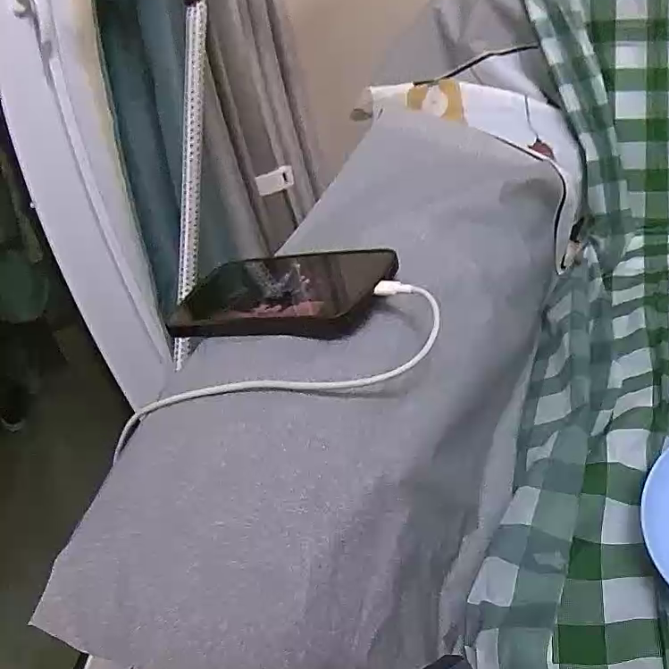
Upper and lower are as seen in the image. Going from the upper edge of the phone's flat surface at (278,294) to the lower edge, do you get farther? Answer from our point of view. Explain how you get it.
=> Normal (right, down, forward): [-0.32, -0.80, -0.51]
Result: No
